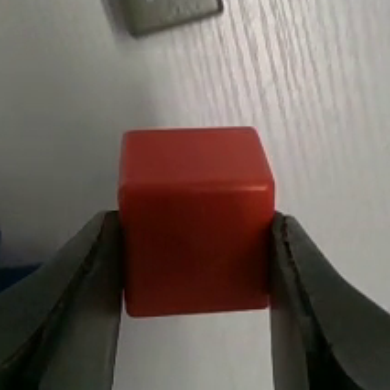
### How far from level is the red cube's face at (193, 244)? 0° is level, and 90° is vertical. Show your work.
Normal (right, down, forward): x=0.06, y=0.40, z=-0.91
Up: x=0.08, y=0.27, z=-0.96
Result: 8°

